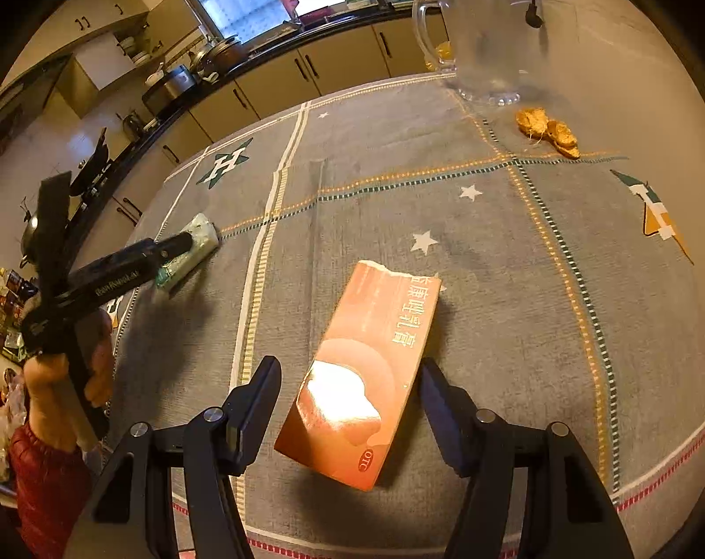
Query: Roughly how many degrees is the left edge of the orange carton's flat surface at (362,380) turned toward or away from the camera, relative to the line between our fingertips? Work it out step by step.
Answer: Normal (right, down, forward): [-0.25, -0.51, -0.82]
Line between the fingertips: [1.00, 0.00, 0.02]
Result: 16 degrees away from the camera
